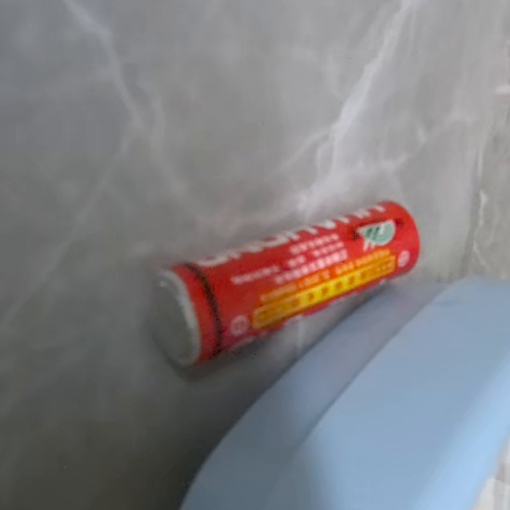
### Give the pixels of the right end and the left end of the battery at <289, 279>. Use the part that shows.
<417, 226> and <156, 334>

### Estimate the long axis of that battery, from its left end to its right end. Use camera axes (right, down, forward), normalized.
[0.78, -0.28, 0.56]

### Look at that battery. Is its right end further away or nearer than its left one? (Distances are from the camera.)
Further away.

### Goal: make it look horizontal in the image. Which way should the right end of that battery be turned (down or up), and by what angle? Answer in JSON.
{"turn": "down", "degrees": 23}

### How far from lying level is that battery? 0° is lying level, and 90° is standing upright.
0 deg.

